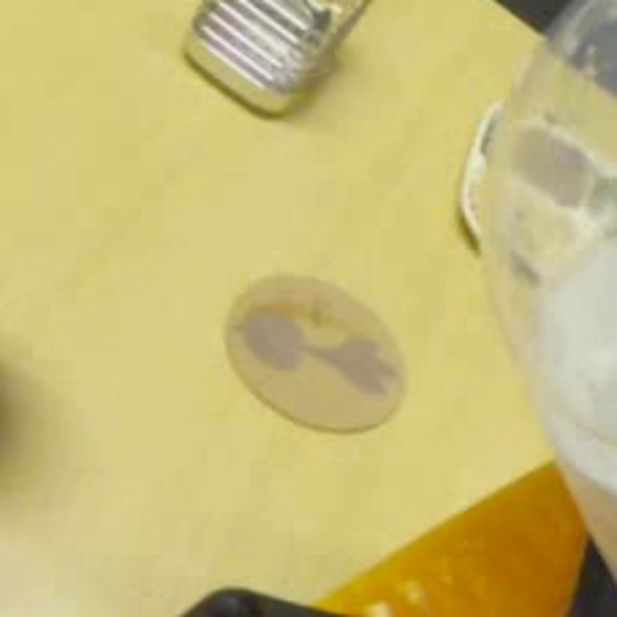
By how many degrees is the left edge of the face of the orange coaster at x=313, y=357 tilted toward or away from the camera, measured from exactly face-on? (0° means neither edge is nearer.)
24 deg toward.

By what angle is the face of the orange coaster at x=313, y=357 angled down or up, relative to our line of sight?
34 deg up.

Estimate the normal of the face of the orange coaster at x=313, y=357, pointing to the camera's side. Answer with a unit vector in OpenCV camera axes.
[0.36, -0.56, -0.75]

